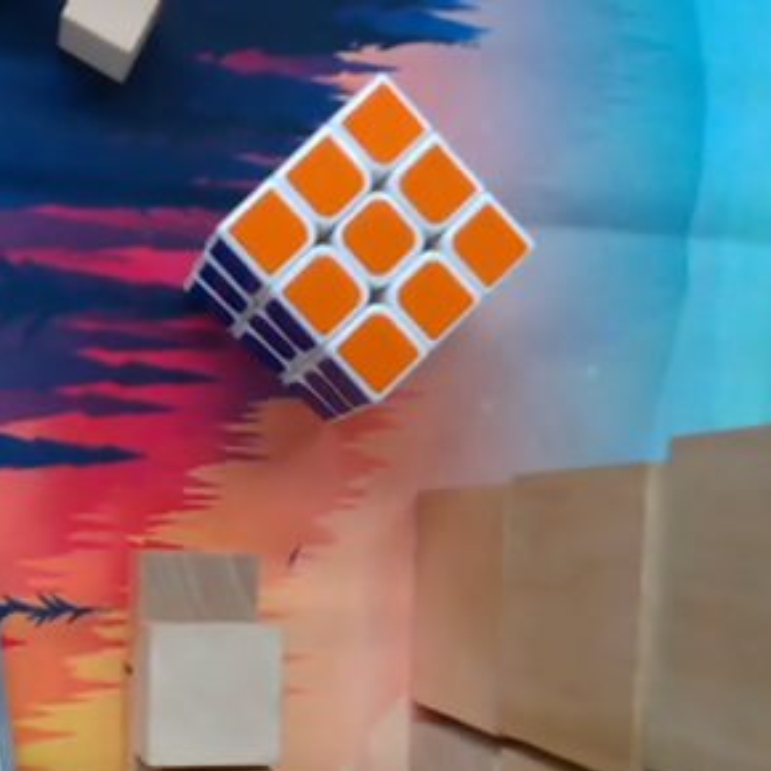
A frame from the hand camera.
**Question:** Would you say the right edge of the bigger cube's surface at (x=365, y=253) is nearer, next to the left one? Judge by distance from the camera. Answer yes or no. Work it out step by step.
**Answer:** Normal (right, down, forward): [0.30, -0.11, -0.95]
Result: no

